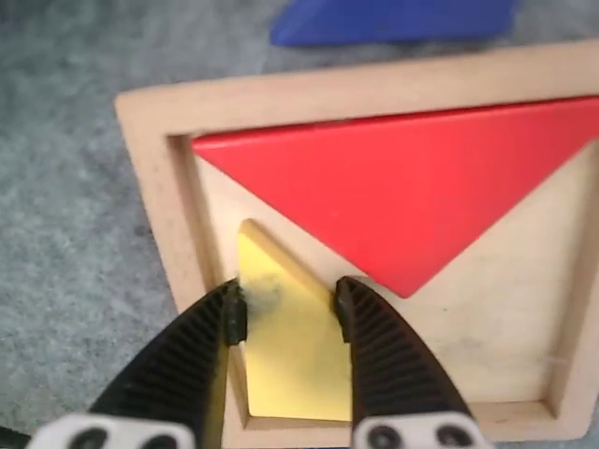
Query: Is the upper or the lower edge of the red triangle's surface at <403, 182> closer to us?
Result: Upper
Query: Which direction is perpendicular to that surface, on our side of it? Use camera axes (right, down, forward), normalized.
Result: [-0.03, 0.49, -0.87]
